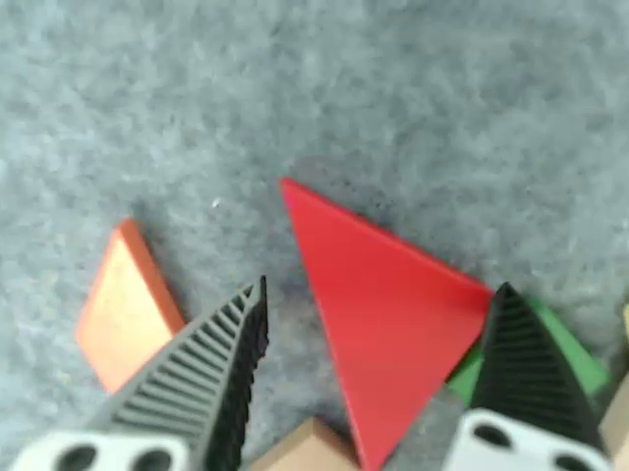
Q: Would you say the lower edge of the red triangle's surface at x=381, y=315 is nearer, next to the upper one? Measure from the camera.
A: no
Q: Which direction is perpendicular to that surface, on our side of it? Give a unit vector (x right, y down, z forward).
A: [0.03, 0.30, -0.95]
